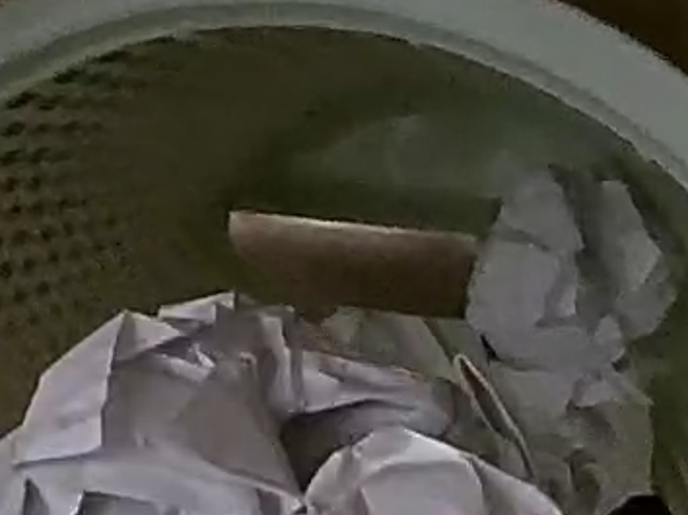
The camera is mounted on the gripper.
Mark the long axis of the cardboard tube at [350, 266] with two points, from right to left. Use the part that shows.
[474, 281] and [225, 250]
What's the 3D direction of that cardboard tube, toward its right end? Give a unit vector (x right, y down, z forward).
[0.97, 0.12, -0.19]
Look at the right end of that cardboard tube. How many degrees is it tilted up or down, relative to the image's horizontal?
Down by 7°.
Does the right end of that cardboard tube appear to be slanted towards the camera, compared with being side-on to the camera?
Yep.
